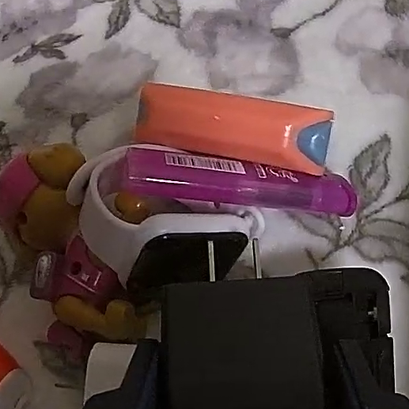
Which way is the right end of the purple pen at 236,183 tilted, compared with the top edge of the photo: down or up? down
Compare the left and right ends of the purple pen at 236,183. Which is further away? right
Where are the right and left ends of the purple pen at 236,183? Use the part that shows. 357,202 and 115,166
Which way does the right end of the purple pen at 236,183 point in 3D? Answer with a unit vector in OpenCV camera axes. [0.97, 0.13, 0.23]
